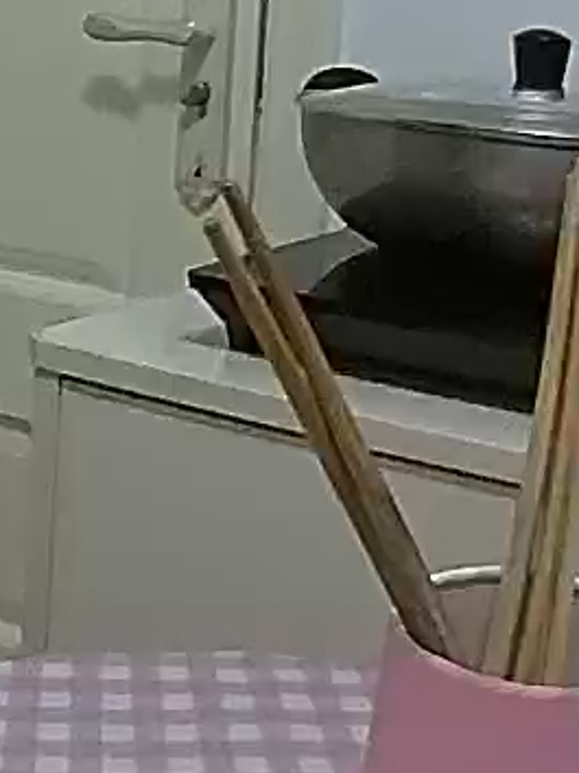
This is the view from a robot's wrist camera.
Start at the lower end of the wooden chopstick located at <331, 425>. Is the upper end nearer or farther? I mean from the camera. Nearer.
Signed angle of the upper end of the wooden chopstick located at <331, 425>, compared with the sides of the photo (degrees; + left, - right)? 26
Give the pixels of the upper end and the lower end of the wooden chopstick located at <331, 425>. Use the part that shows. <215, 194> and <442, 658>
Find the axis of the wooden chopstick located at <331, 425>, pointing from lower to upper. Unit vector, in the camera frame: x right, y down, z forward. x=-0.42, y=-0.82, z=-0.39
